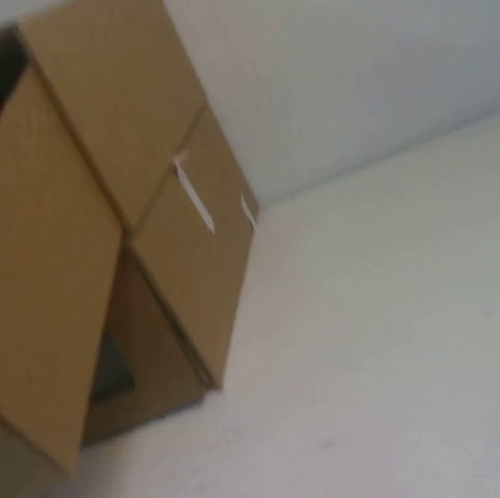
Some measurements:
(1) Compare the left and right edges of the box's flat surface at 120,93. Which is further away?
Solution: The right edge.
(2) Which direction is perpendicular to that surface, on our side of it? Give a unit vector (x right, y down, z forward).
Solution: [0.92, -0.29, -0.28]
